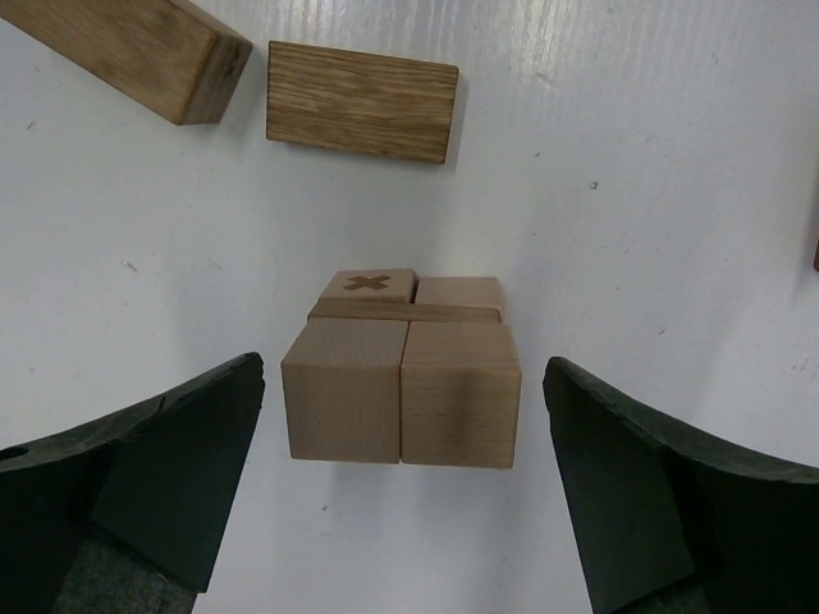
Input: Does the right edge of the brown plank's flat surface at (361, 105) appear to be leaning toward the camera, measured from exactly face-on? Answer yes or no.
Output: Yes.
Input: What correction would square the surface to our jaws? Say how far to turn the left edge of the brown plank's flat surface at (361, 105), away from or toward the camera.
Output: Turn it 2° toward the camera.
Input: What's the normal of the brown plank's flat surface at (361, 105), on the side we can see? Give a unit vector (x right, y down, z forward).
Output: x=-0.07, y=0.36, z=-0.93
